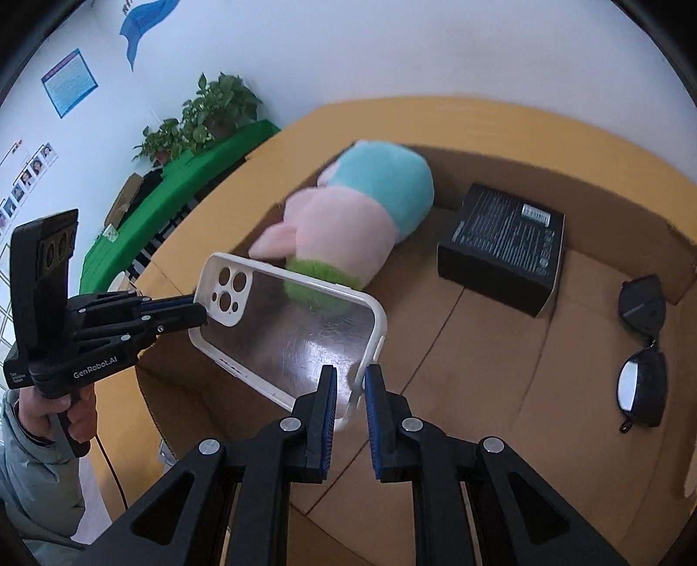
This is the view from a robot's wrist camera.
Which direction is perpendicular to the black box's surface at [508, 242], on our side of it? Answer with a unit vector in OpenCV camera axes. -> x=-0.28, y=-0.56, z=-0.78
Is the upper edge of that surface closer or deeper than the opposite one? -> Deeper.
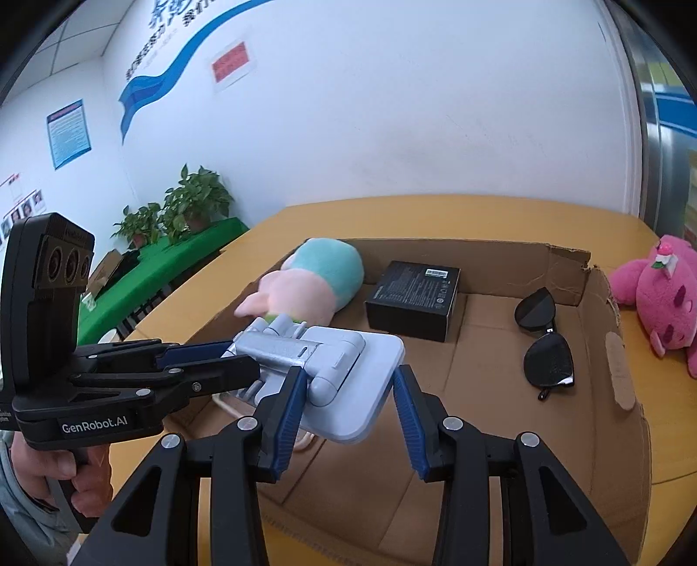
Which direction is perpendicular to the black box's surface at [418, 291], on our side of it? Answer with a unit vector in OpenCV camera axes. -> x=-0.19, y=-0.81, z=-0.56
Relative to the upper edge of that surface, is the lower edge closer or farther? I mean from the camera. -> Closer.
